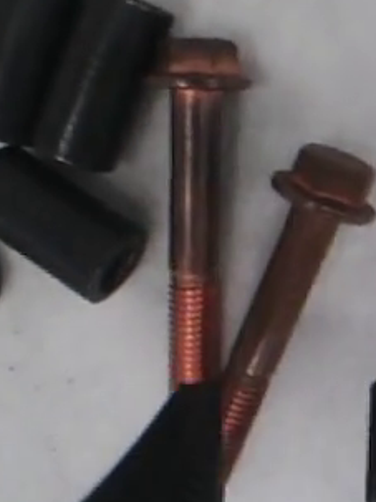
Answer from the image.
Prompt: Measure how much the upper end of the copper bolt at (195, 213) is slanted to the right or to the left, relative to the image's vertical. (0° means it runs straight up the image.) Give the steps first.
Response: Ends: upper (195, 38); lower (194, 388)
Result: 0 deg

